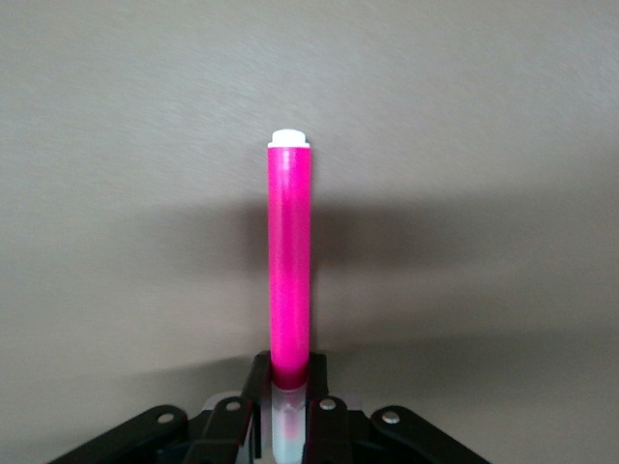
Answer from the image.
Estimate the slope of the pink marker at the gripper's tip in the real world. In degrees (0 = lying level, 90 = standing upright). 2°.
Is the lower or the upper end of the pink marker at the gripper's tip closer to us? Upper.
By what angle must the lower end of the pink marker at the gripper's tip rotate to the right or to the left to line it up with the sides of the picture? Turn it right by 1°.
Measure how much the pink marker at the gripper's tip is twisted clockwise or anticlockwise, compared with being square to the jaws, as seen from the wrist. Clockwise by 2°.
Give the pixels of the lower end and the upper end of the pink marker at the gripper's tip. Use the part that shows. (288, 390) and (290, 129)
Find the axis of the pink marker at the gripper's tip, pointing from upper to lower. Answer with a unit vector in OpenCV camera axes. [-0.02, 0.98, 0.21]
